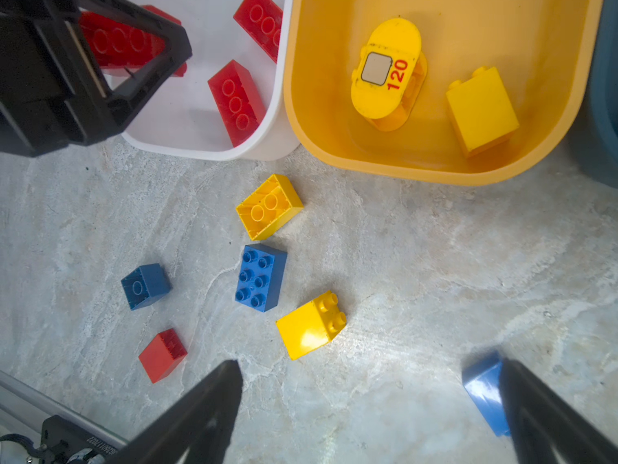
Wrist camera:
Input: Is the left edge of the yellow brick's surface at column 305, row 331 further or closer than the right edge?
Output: further
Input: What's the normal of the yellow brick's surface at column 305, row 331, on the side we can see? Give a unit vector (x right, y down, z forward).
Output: x=-0.50, y=0.04, z=-0.87
